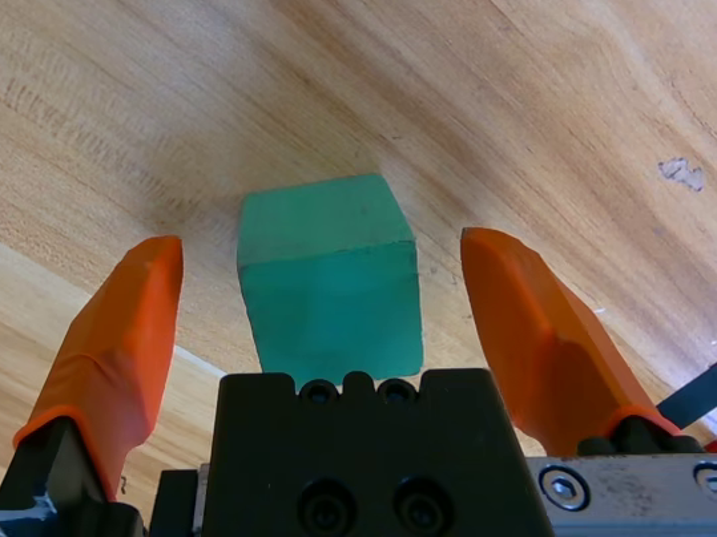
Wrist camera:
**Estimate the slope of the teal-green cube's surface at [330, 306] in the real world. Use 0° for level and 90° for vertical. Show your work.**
Normal (right, down, forward): [0.15, 0.47, -0.87]
Up: [0.15, 0.52, -0.84]
Result: 4 degrees

